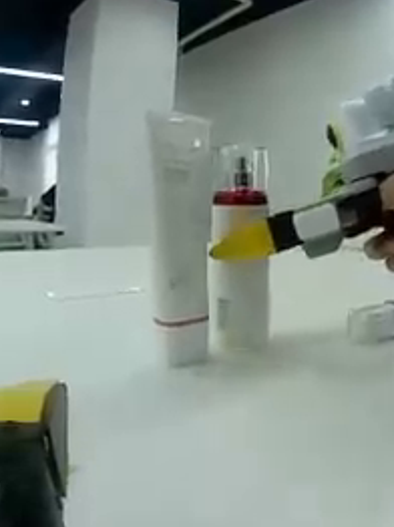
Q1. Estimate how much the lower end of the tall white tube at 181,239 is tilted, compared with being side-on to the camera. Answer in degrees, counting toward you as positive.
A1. -3

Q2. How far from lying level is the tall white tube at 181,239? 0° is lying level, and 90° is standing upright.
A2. 88 deg

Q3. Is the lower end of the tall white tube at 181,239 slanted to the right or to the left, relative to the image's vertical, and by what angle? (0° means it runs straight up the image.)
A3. left by 1 deg

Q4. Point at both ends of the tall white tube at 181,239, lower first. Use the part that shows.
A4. 180,365 and 186,113

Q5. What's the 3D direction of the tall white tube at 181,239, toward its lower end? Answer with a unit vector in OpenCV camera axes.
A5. [-0.03, 0.99, 0.11]

